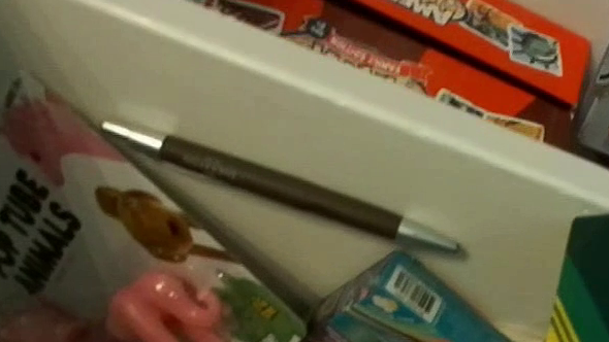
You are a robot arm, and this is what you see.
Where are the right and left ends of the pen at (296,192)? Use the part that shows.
(461,248) and (101,125)
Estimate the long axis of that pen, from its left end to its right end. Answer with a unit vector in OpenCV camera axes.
x=0.93, y=0.31, z=-0.19
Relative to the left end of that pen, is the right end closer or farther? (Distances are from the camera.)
Closer
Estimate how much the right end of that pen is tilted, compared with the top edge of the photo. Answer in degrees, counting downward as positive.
19
